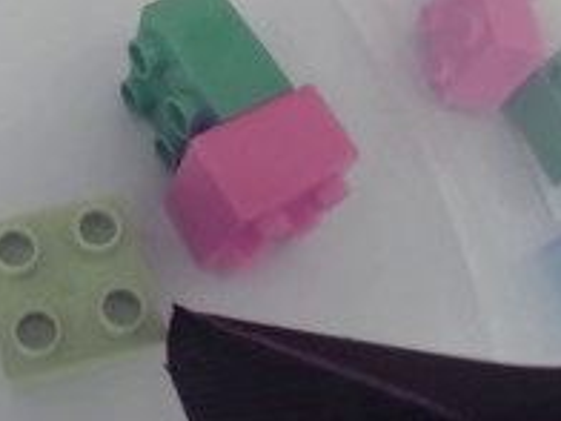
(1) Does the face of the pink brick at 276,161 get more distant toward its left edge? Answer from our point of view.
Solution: Nope
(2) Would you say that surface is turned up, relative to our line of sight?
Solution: Yep
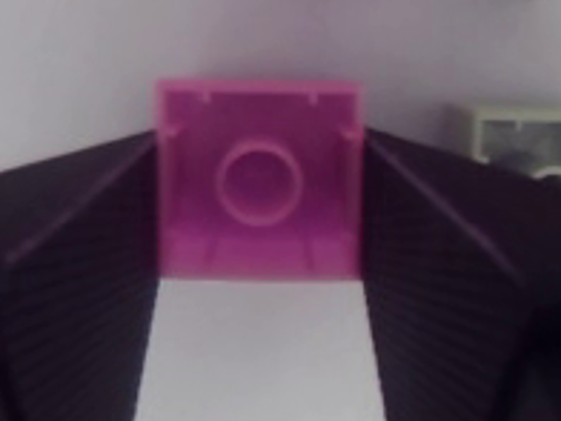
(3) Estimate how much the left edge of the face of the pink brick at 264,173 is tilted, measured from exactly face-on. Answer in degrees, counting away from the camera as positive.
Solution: 2
